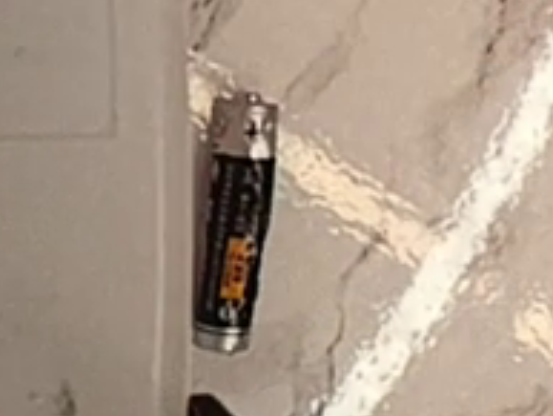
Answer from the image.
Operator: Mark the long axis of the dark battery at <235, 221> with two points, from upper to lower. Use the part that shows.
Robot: <247, 92> and <218, 350>
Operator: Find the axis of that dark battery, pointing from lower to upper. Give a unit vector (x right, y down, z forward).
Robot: [0.09, -0.99, -0.09]
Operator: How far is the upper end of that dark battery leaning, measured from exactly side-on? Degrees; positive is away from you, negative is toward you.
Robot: -6
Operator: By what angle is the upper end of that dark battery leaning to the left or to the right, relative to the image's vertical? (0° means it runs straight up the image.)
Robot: 6° to the right.
